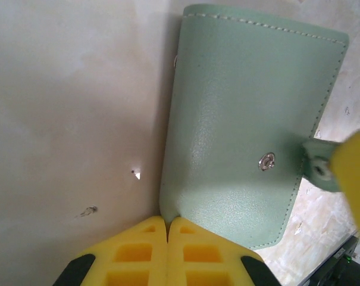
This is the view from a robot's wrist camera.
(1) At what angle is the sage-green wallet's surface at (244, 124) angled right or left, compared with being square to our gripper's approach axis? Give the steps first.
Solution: Normal (right, down, forward): (0.42, 0.38, -0.82)
Fingers: (-0.05, -0.43, 0.90)
Result: 22 deg right
